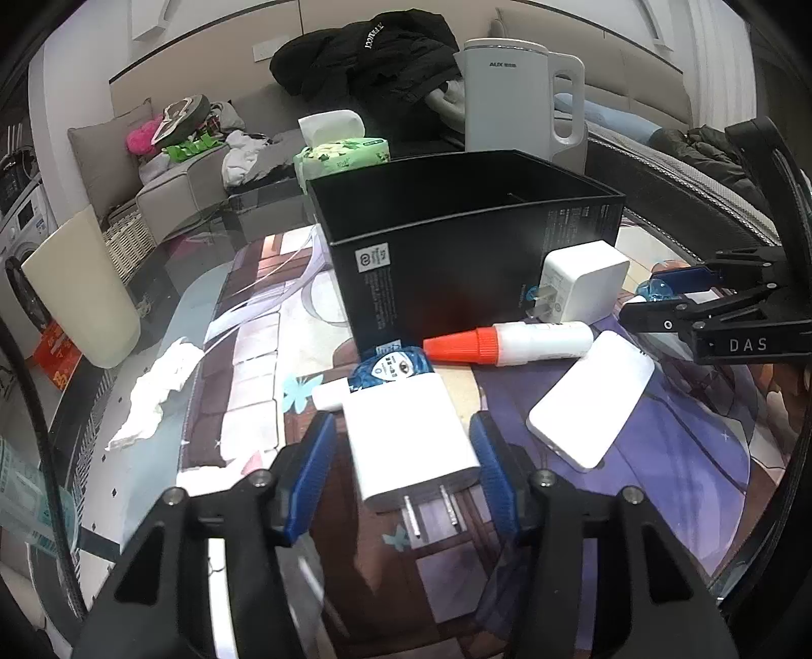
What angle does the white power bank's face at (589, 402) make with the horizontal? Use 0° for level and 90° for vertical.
2 deg
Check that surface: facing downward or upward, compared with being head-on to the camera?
Upward
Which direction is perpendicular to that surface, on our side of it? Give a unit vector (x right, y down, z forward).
(-0.08, -0.71, -0.70)
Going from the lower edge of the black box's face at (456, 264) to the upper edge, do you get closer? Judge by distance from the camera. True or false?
True
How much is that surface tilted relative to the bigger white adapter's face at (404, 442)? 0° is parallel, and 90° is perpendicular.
85 deg
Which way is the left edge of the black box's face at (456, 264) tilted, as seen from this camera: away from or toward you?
Toward me
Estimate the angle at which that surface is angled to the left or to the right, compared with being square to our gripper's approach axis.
To the right by 21 deg
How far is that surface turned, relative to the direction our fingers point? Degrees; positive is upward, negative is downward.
-26
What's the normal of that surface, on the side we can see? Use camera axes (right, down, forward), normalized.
(0.34, 0.61, -0.71)
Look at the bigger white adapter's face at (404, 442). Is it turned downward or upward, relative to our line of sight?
Upward
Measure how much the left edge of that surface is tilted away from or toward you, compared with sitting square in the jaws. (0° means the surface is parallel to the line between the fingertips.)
Away from me by 10 deg
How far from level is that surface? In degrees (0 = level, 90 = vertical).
6 deg
